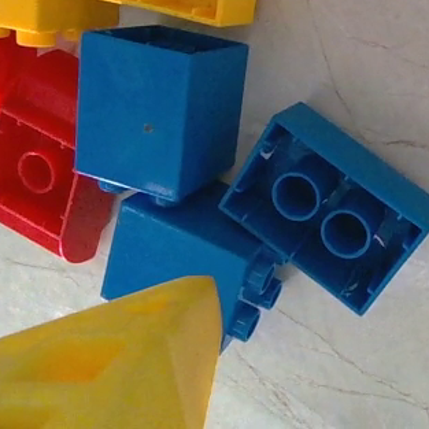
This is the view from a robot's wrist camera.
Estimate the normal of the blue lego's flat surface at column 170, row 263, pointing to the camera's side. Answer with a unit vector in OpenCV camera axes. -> [-0.46, 0.36, -0.81]
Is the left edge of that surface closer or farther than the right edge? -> Farther.
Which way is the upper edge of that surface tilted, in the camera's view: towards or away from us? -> Towards.
